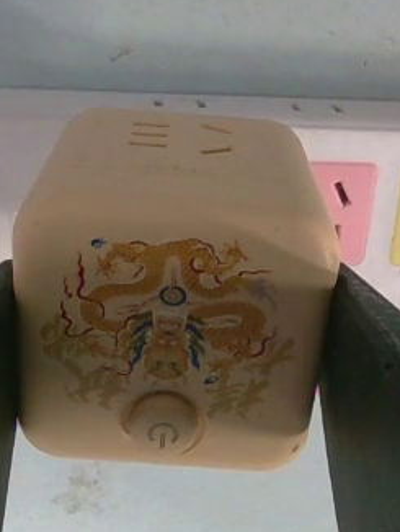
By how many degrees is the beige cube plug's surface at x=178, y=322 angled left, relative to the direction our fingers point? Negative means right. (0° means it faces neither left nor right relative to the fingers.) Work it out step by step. Normal (right, down, forward): [-0.01, 0.41, -0.91]
Fingers: [-0.01, -0.84, 0.55]
Result: 2
